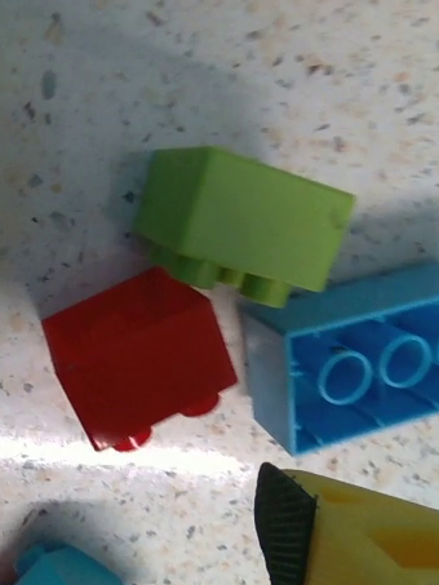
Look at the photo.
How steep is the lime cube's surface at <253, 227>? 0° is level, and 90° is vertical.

2°

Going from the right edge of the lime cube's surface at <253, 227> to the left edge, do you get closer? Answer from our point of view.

Yes

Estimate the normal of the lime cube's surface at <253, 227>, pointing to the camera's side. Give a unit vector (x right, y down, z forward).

x=0.39, y=0.28, z=-0.88

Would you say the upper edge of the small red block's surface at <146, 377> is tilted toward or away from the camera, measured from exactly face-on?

Toward the camera

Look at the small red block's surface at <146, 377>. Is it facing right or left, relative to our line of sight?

Right

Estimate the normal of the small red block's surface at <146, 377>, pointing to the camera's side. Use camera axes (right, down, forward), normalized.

x=0.39, y=0.19, z=-0.90

